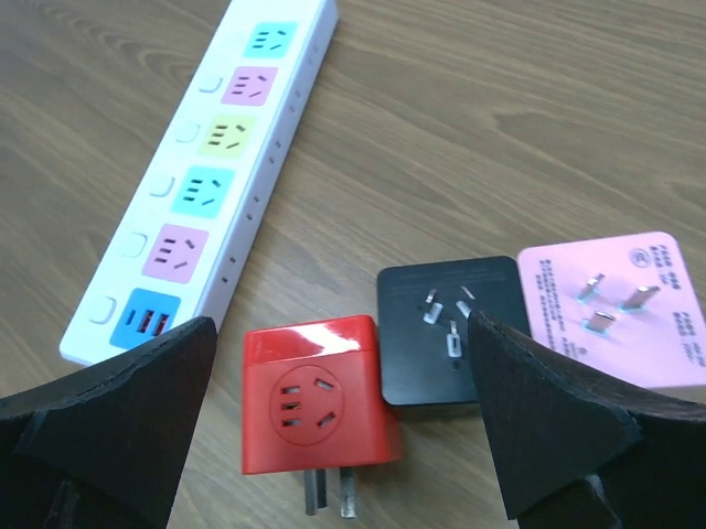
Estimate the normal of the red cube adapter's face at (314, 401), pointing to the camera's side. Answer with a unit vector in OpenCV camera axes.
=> [-0.23, -0.39, -0.89]
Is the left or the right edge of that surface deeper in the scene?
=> the left edge
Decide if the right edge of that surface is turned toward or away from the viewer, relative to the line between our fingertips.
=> toward the viewer
